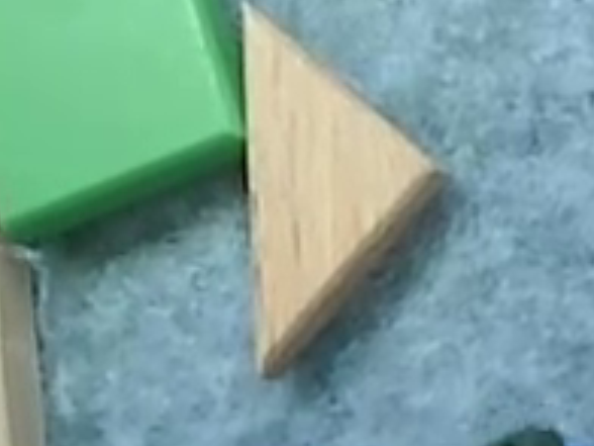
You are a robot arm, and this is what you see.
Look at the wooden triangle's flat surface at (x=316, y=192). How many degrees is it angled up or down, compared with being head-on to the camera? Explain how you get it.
Normal (right, down, forward): x=-0.40, y=-0.11, z=-0.91
Result: up by 8°
